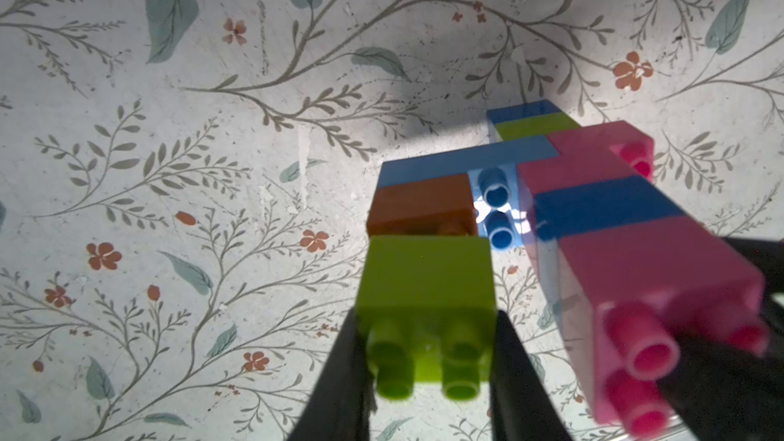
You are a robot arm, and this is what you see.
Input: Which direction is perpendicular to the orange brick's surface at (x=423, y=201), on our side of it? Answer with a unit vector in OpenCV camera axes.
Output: (-0.21, -0.77, -0.61)
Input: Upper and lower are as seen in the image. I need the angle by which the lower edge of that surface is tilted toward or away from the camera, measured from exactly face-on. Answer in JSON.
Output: {"direction": "toward", "degrees": 54}
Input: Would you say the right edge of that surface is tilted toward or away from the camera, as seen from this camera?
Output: Toward
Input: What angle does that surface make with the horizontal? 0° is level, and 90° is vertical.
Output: 84°
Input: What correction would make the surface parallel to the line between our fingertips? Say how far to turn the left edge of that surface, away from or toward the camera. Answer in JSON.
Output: {"turn": "toward", "degrees": 7}
